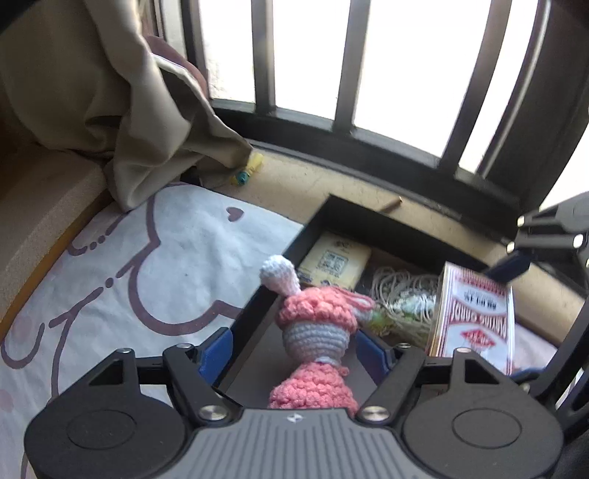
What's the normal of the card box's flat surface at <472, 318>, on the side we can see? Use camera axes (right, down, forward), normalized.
[-0.02, -0.68, -0.73]
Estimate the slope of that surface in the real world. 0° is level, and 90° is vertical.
3°.
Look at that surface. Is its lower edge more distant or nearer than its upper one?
Nearer.
